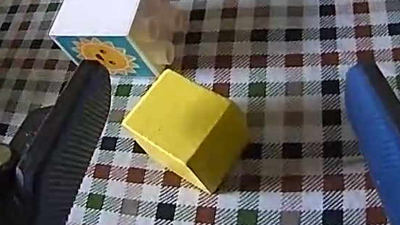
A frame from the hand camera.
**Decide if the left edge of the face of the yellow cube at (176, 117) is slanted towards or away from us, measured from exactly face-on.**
away

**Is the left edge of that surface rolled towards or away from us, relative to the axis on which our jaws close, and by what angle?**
away by 14 degrees

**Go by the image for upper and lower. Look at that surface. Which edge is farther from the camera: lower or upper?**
upper

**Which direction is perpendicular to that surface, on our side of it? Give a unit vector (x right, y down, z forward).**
(-0.28, -0.45, -0.85)

